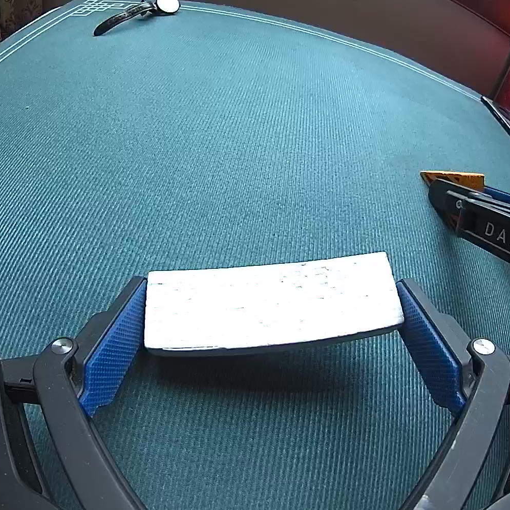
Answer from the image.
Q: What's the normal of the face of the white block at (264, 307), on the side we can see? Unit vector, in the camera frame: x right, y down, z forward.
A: (-0.05, -0.52, -0.86)
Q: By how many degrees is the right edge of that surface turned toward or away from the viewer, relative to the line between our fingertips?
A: Toward by 1°
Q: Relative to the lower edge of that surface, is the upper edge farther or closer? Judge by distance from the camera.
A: Farther
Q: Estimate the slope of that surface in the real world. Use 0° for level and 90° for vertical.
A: 14°
